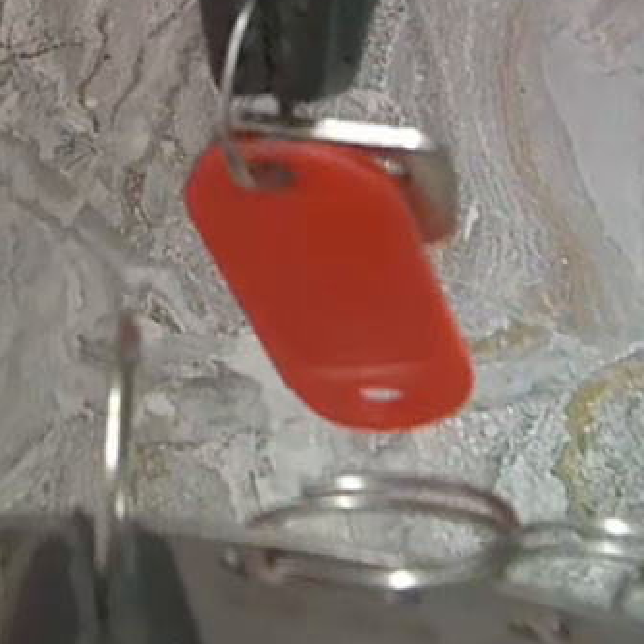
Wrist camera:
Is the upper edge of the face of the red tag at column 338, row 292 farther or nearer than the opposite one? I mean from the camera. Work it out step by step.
Normal (right, down, forward): (-0.08, 0.86, -0.51)
Result: Nearer
